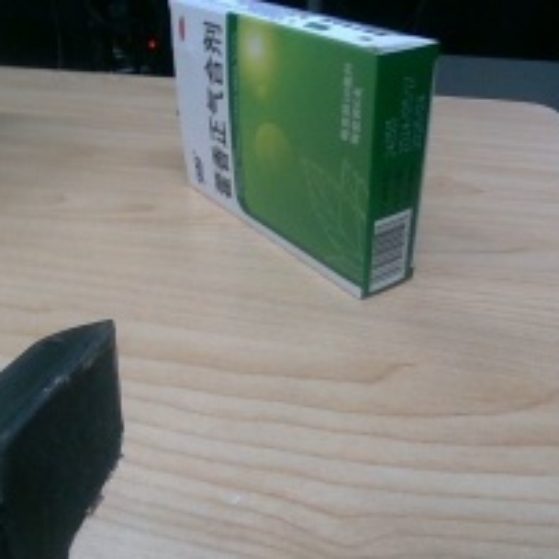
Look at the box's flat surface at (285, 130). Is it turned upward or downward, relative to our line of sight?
down
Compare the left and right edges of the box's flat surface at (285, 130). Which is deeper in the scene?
left
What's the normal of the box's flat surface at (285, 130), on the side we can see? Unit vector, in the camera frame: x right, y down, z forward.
(-0.81, 0.32, -0.49)
